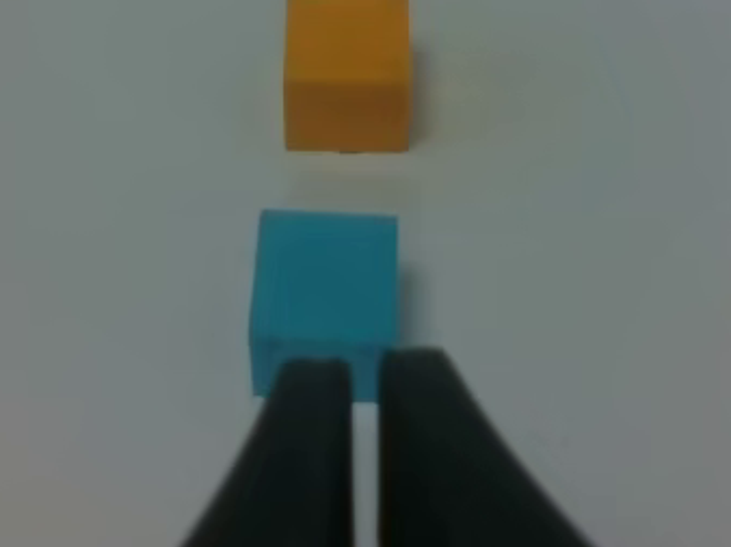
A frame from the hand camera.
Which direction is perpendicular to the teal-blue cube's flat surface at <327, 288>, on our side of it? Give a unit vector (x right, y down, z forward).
(0.05, -0.48, -0.88)
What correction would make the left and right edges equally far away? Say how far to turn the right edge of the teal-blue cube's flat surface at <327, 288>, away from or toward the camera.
Turn it toward the camera by 2 degrees
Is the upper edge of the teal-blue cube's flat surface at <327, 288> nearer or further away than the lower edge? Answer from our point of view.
Further away
